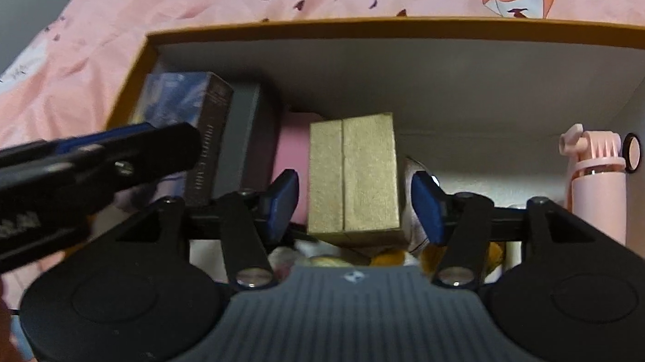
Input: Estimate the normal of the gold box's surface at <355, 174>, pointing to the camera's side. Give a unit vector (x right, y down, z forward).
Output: x=-0.24, y=-0.28, z=-0.93
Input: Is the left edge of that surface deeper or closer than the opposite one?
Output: deeper
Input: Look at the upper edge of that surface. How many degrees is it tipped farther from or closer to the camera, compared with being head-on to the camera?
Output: farther by 18°
